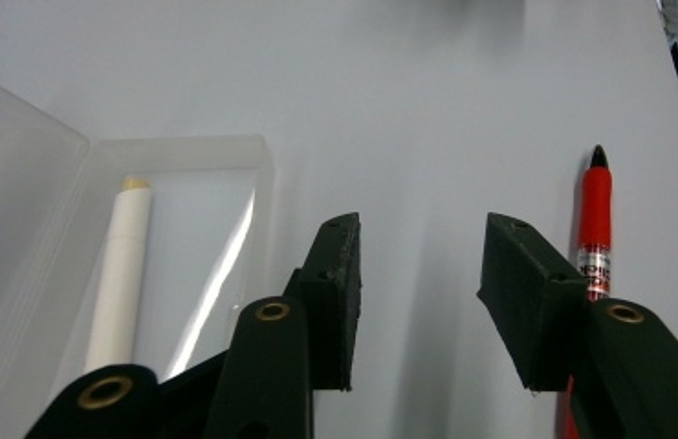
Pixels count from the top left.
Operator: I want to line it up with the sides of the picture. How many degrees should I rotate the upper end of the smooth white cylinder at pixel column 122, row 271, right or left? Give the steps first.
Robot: Ends: upper column 136, row 179; lower column 106, row 371
Result: Turn it 9° left.
